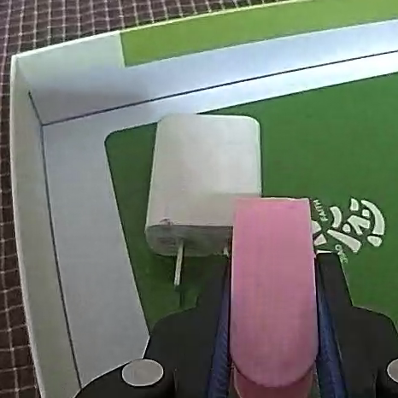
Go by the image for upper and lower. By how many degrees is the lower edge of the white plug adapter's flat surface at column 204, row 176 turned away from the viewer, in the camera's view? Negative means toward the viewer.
-34

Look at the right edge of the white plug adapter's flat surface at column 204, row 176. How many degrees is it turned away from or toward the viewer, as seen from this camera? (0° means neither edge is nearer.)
2° away

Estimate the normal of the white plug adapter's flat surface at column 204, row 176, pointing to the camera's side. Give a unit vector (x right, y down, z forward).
x=0.02, y=-0.52, z=-0.85

